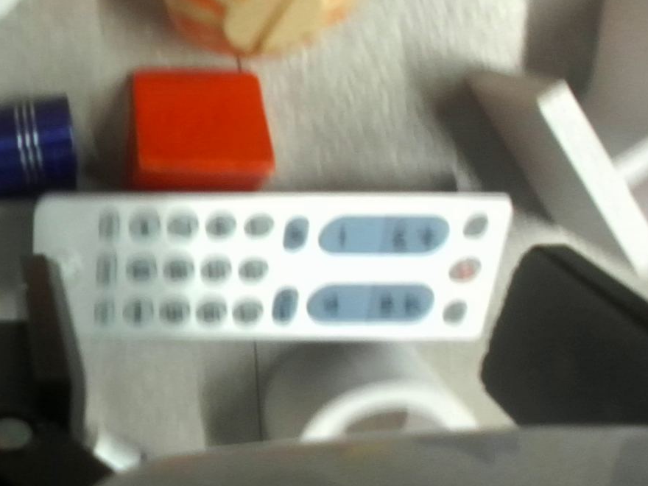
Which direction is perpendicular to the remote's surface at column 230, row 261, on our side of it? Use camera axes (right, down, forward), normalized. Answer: [0.32, 0.30, -0.90]
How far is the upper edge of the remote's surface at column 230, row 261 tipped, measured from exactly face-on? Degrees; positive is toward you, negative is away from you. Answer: 19
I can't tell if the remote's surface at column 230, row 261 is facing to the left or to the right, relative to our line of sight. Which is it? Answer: Right.
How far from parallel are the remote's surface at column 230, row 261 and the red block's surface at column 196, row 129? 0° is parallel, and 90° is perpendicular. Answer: 46 degrees.
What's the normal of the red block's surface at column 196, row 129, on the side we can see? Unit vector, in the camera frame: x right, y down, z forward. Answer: [0.30, -0.48, -0.83]
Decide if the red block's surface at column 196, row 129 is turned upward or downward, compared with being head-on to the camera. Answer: Up.
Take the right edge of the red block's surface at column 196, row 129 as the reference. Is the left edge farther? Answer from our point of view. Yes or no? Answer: No.
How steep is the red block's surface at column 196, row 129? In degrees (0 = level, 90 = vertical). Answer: 49 degrees.
